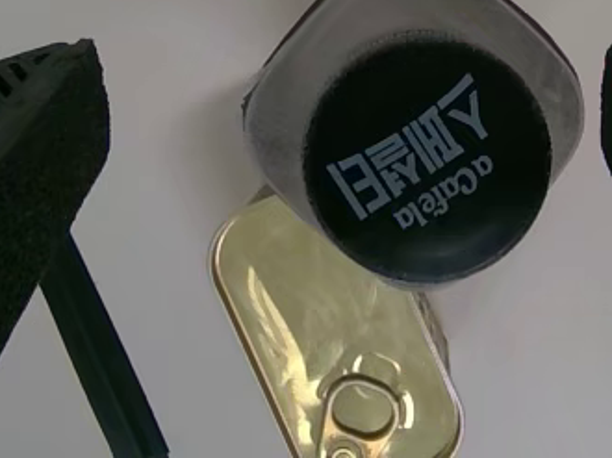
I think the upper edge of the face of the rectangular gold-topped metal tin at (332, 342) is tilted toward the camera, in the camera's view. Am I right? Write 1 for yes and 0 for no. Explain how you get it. Normal (right, down, forward): x=-0.15, y=0.32, z=-0.94
Result: 1
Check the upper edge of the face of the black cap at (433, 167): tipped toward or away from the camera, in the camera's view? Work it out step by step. Normal (right, down, forward): x=-0.12, y=0.28, z=-0.95
Result: Toward
